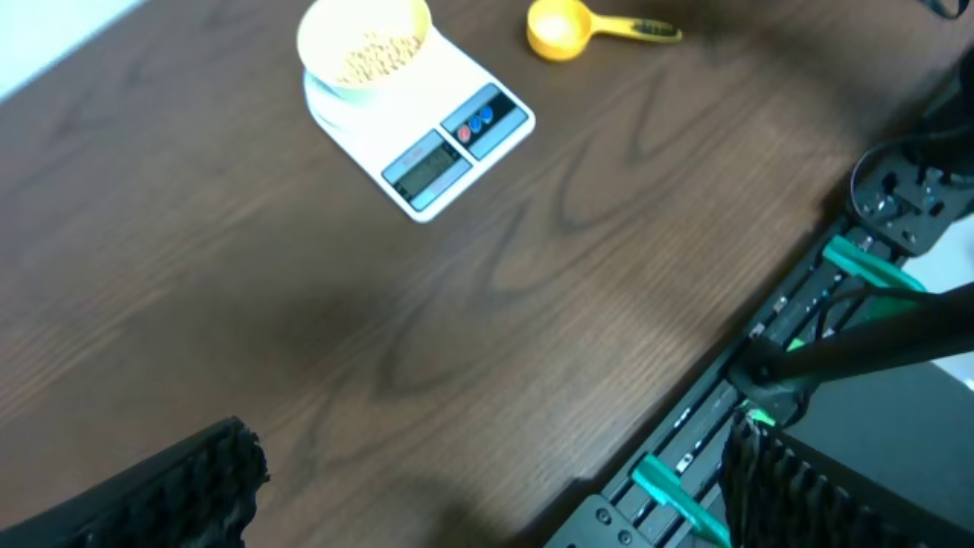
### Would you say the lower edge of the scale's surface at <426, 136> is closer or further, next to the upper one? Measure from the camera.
Closer

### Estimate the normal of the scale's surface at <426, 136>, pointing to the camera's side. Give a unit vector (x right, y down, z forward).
[-0.02, -0.26, -0.96]

